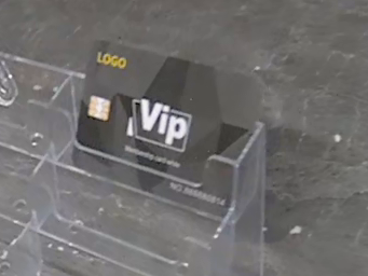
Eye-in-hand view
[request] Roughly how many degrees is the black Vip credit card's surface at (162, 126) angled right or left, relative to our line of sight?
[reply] 28 degrees left
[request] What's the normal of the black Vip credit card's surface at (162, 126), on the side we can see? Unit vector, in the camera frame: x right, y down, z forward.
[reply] x=-0.44, y=0.05, z=-0.90
